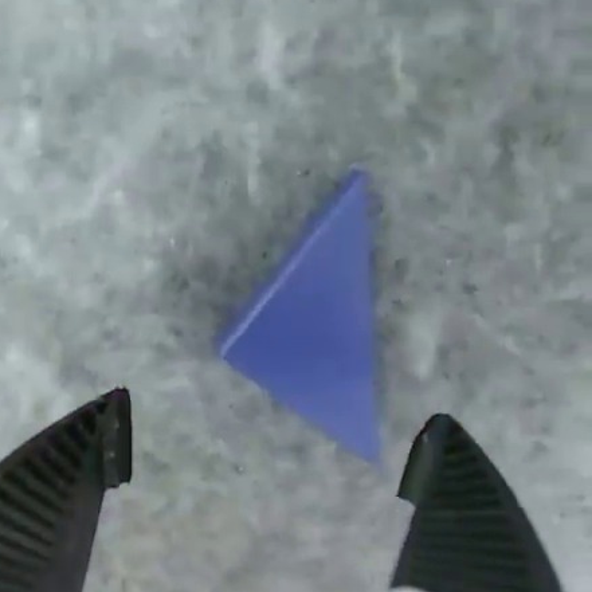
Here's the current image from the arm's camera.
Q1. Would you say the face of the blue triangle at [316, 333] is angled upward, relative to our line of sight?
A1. No.

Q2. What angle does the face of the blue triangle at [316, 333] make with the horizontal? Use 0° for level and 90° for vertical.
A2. 3°.

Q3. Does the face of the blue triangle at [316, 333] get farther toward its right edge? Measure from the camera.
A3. Yes.

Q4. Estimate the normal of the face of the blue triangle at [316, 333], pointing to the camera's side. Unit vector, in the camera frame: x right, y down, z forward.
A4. x=0.23, y=0.28, z=-0.93

